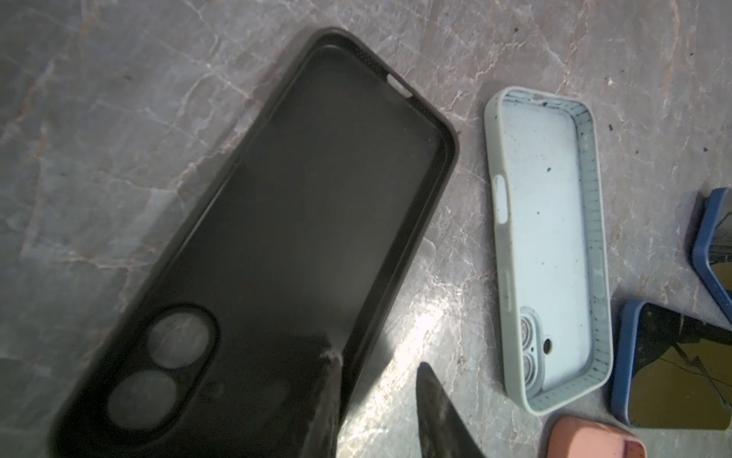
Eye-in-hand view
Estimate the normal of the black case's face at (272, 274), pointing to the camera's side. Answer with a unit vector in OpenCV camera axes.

x=0.32, y=-0.03, z=-0.95

